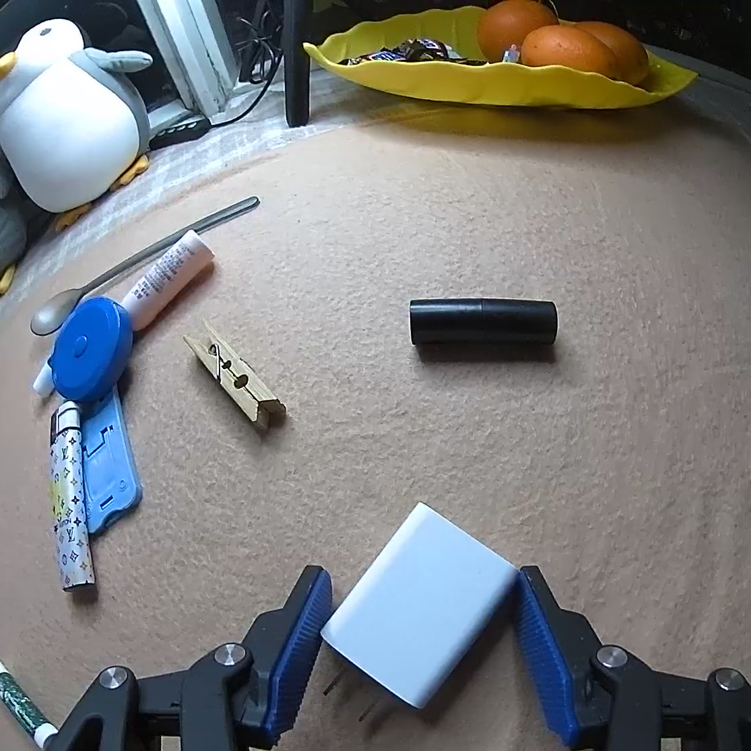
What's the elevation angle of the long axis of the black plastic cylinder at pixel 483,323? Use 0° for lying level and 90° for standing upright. 0 deg
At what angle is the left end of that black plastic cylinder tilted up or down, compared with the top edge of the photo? 0 deg
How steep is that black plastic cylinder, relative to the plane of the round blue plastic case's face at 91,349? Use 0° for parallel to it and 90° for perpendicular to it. 7 deg
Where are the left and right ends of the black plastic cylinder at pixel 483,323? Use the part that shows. 409,324 and 558,325
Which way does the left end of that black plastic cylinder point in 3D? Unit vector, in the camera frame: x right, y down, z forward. (-0.98, 0.03, 0.17)
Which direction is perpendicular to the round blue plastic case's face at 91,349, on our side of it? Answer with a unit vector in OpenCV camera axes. (-0.05, -0.27, -0.96)
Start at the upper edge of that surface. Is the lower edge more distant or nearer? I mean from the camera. nearer
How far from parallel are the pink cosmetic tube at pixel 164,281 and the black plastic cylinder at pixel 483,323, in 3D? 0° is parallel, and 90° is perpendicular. 45 deg
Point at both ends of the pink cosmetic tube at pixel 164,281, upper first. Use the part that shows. 205,241 and 125,323
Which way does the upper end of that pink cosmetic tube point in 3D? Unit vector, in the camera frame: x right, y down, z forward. (0.71, -0.69, 0.15)
